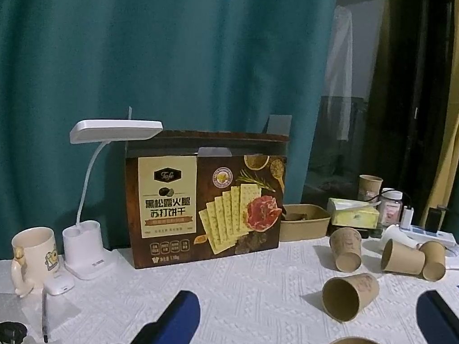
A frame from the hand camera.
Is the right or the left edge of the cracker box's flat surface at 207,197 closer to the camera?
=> left
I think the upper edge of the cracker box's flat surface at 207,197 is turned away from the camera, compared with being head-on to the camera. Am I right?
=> nope
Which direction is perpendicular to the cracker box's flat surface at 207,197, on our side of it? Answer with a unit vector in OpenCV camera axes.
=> [0.34, 0.19, -0.92]
